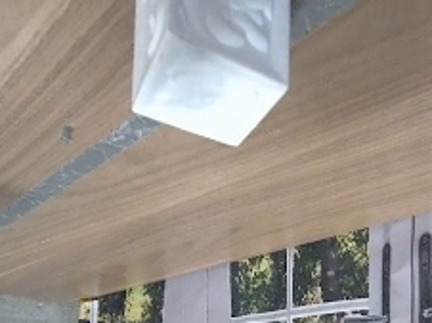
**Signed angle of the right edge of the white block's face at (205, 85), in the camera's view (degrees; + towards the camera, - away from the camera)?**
1

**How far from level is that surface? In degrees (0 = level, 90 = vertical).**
9°

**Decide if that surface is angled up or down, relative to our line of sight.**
down

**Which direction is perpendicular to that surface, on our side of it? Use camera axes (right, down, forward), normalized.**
(0.00, 0.81, -0.58)

